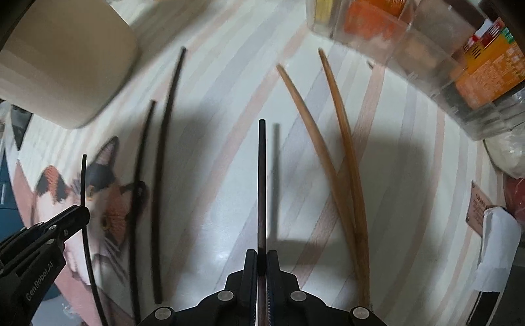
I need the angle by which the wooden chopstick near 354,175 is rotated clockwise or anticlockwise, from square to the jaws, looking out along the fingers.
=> 6° anticlockwise
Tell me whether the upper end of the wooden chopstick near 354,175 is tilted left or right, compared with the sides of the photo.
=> left
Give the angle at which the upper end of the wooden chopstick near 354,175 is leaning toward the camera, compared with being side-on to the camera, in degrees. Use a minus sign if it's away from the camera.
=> -14
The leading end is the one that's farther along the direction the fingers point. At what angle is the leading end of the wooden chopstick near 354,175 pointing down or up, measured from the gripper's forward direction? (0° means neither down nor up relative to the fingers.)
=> 71° up
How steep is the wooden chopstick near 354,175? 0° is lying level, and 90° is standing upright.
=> 1°
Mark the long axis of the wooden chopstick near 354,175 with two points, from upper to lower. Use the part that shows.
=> 318,48 and 362,307
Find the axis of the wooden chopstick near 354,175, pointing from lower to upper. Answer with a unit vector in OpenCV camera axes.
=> [-0.10, -0.96, 0.27]
